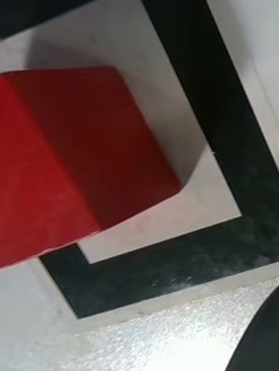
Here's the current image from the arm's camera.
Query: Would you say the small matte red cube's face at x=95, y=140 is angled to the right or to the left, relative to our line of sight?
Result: Right.
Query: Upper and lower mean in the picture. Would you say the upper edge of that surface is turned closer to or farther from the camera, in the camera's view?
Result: Farther.
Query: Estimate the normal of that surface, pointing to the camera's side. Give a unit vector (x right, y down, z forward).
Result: x=0.74, y=-0.33, z=-0.59
